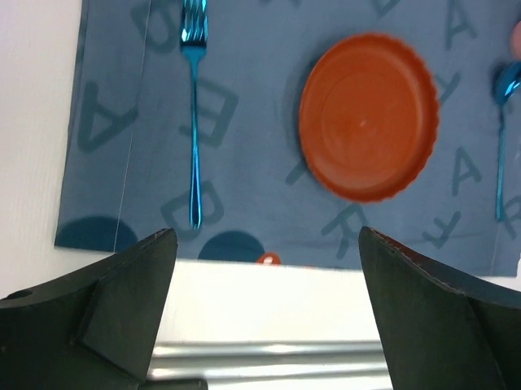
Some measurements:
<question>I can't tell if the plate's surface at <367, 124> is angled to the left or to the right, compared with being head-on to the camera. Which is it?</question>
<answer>Right</answer>
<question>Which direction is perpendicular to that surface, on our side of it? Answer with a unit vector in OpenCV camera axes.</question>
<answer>x=0.27, y=0.15, z=-0.95</answer>
